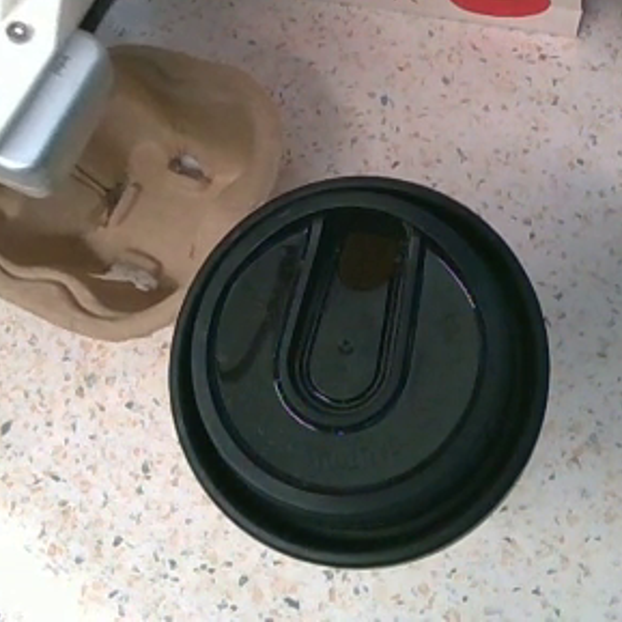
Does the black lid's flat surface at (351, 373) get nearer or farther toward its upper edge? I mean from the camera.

Farther

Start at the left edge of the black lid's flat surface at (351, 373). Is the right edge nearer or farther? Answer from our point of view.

Nearer

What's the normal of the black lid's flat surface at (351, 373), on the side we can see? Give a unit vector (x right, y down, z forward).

[-0.20, -0.22, -0.96]

